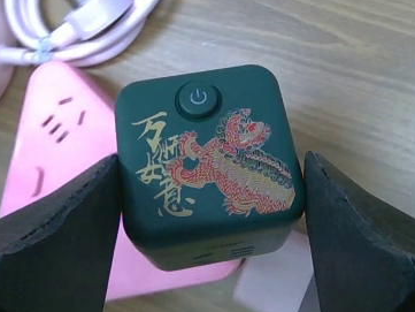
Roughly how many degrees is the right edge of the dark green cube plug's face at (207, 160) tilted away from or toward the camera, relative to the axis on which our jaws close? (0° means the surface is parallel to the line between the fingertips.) 3 degrees away.
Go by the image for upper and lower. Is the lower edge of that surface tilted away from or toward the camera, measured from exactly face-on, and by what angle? 20 degrees toward.
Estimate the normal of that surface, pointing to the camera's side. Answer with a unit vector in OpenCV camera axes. x=-0.01, y=-0.35, z=-0.94
